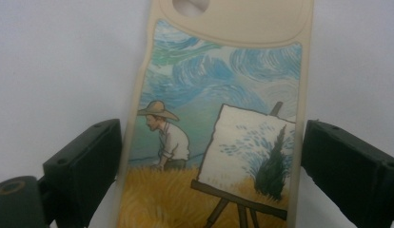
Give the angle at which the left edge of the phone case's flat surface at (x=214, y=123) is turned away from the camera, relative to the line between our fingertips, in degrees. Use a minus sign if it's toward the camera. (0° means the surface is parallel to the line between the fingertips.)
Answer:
-1
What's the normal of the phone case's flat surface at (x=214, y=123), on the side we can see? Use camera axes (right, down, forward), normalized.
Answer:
[0.05, -0.13, -0.99]
